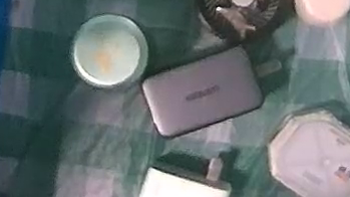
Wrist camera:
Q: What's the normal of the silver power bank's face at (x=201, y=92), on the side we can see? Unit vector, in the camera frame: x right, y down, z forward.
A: x=-0.06, y=0.09, z=-0.99
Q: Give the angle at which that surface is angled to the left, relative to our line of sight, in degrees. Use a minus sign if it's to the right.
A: 1
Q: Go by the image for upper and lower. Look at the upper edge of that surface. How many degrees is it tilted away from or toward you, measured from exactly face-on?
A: 5 deg toward
